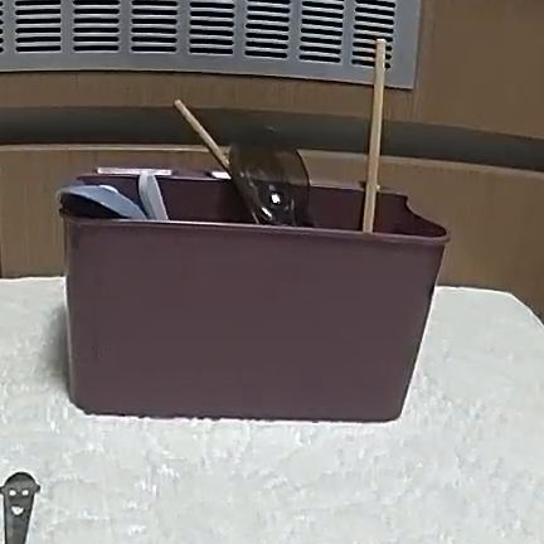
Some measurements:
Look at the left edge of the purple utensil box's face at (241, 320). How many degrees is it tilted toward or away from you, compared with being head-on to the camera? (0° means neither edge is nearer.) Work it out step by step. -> Normal (right, down, forward): x=0.16, y=0.40, z=-0.90
Result: 8 degrees toward.
